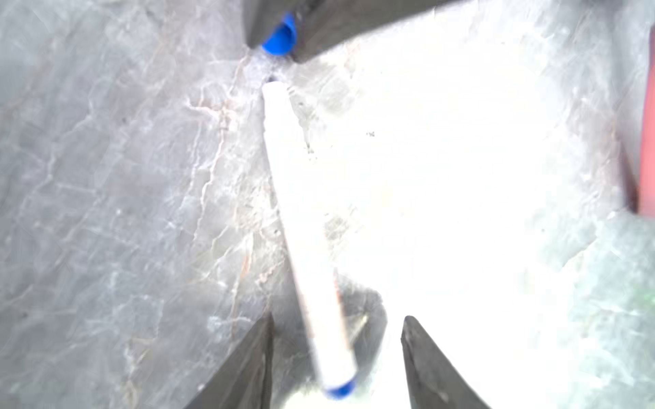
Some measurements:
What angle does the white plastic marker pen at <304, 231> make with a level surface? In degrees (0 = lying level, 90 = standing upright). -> 2 degrees
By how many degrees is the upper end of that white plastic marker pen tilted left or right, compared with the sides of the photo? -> 12 degrees left
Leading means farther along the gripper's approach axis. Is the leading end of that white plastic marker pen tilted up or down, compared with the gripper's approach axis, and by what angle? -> 59 degrees up
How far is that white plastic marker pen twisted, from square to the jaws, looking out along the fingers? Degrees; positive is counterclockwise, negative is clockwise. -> 15
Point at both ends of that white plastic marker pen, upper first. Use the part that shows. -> <273, 81> and <340, 398>
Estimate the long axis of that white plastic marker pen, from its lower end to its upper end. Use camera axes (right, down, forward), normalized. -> x=-0.23, y=-0.97, z=0.06
